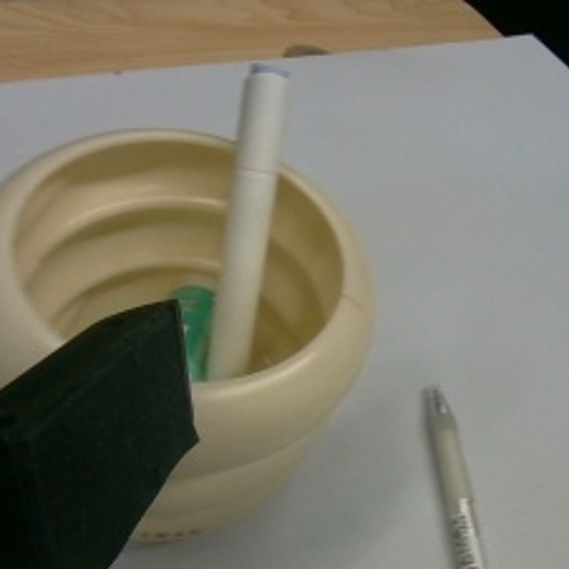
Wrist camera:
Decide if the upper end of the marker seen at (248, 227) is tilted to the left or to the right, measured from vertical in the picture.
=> right
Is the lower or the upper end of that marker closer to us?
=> upper
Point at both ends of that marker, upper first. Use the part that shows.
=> (271, 67) and (226, 380)
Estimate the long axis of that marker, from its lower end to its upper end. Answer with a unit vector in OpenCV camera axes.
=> x=0.16, y=-0.94, z=-0.30
